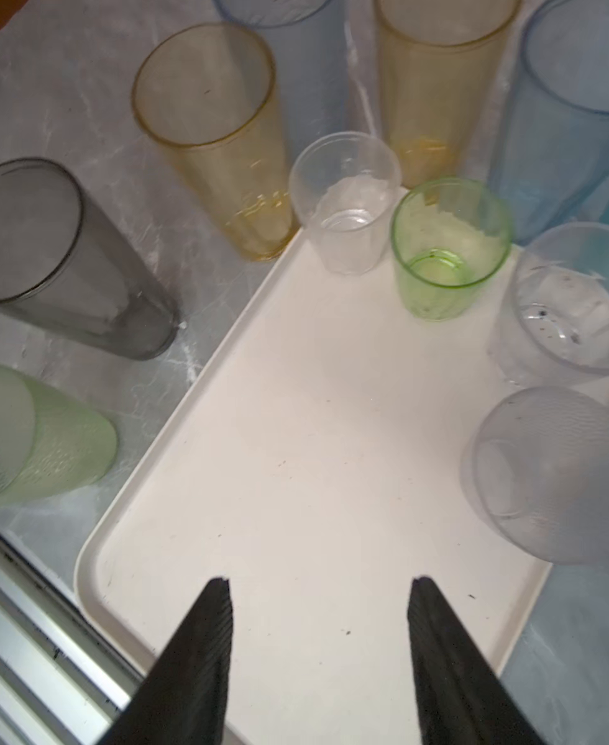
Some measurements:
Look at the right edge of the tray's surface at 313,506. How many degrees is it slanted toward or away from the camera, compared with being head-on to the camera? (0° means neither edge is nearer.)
toward the camera by 8°
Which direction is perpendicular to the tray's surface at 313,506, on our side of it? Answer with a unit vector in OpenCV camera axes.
(-0.16, -0.26, -0.95)
